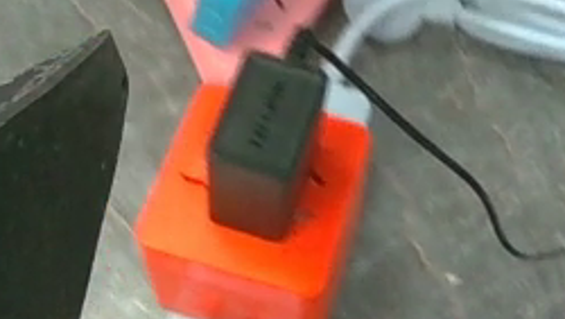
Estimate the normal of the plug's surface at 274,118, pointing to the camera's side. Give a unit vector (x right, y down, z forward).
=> [-0.02, -0.42, -0.91]
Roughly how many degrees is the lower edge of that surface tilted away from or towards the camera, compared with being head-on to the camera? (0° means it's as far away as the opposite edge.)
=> 27 deg towards the camera
